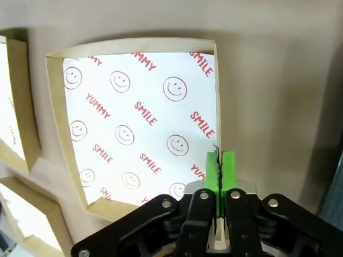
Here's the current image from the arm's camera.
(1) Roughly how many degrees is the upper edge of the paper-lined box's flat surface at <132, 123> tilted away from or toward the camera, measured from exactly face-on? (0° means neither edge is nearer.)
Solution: Toward the camera by 22°
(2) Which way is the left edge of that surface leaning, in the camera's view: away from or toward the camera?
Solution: Away from the camera
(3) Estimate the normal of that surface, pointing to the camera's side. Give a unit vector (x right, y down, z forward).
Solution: [-0.35, 0.35, -0.87]
